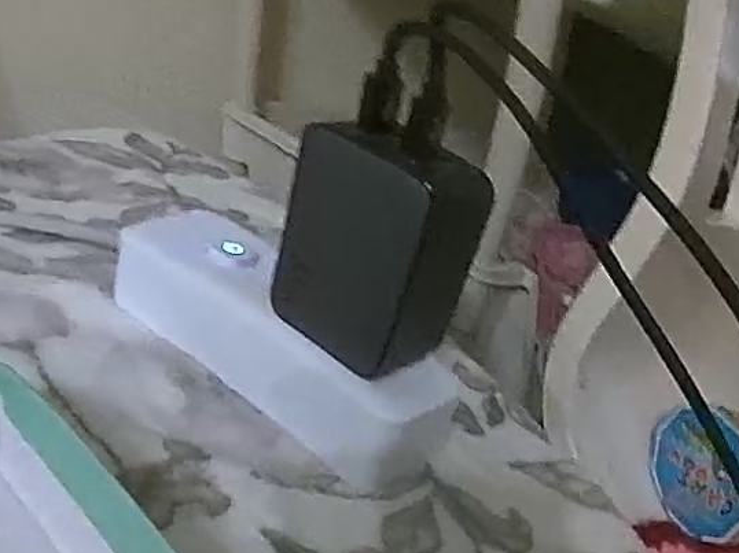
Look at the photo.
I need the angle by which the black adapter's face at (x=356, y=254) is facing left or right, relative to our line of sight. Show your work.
Normal (right, down, forward): x=-0.52, y=0.21, z=-0.83
Result: 32° left
